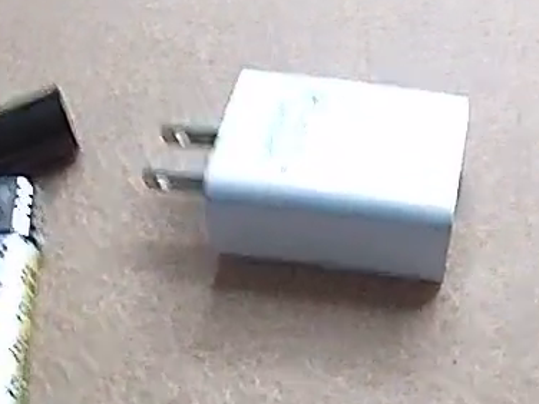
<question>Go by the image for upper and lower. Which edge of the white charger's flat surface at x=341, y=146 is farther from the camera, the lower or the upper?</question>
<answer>the upper edge</answer>
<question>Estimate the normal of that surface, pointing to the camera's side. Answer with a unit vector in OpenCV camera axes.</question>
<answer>(-0.08, -0.61, -0.79)</answer>
